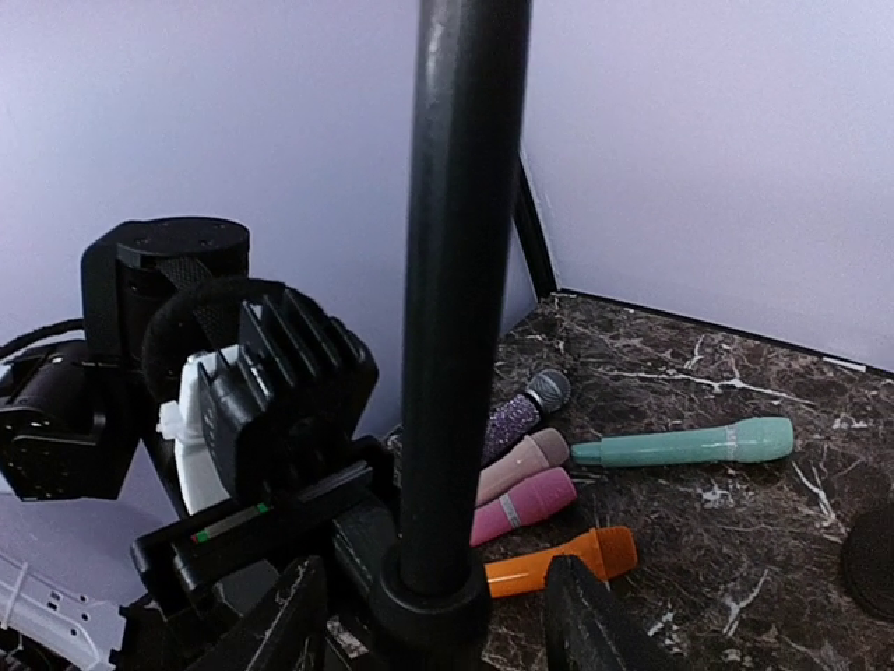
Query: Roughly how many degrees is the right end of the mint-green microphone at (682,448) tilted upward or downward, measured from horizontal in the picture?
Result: 5 degrees up
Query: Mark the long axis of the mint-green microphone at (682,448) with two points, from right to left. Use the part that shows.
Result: (793,435) and (571,455)
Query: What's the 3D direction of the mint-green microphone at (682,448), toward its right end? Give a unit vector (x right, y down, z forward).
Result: [0.86, -0.14, -0.49]
